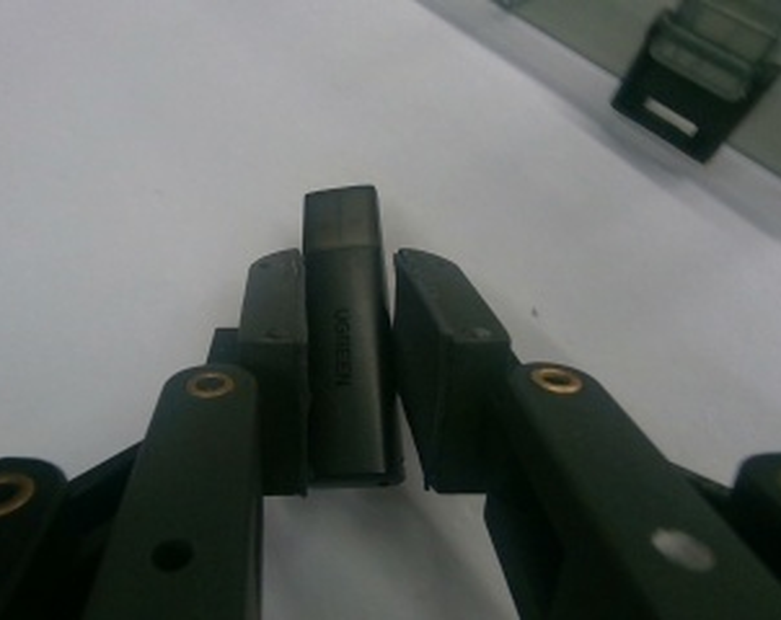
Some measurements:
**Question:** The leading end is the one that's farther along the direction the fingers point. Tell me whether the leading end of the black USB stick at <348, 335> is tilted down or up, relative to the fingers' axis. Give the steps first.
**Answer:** Ends: upper <337, 189>; lower <358, 485>
Axis, lower to upper (right, down, forward): (-0.10, -0.90, 0.43)
Fingers: (-0.14, -0.30, 0.94)
Result: up

